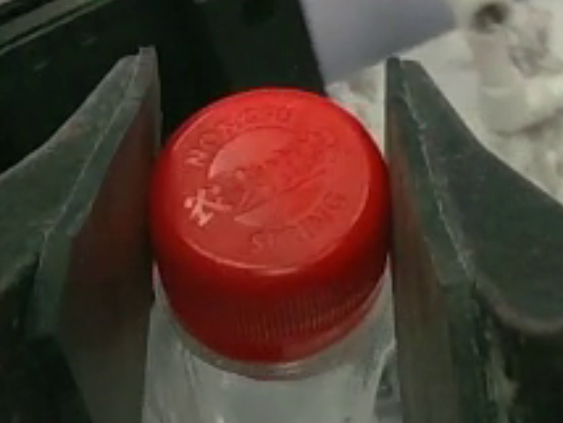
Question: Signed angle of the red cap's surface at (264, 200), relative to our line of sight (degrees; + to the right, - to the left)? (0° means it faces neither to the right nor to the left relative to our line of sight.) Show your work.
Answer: Normal (right, down, forward): (-0.20, -0.54, -0.81)
Result: -15

